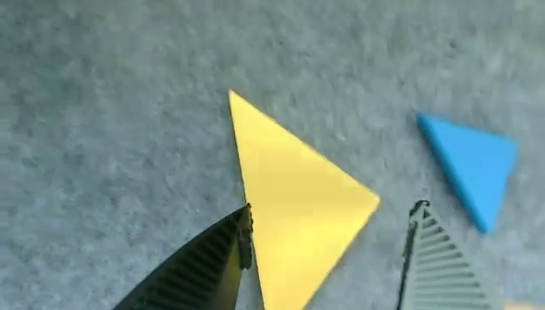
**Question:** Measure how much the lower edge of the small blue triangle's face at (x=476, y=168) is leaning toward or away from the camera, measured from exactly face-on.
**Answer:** 2 degrees away

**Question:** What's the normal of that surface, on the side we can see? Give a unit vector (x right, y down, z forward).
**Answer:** [-0.06, 0.00, -1.00]

